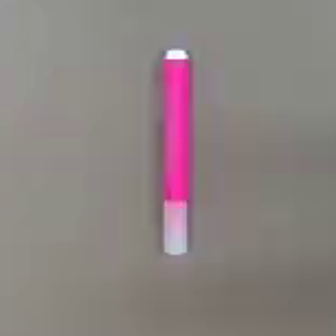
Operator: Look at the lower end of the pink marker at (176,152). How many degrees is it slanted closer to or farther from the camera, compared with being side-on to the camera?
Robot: farther from the camera by 6°
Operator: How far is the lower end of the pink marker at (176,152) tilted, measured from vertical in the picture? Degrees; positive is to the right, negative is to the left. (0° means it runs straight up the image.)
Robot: 0
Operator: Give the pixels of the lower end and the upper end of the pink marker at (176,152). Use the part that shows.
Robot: (175,253) and (176,49)
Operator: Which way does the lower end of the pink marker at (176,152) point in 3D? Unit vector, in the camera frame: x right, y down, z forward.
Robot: (0.00, 0.99, 0.12)
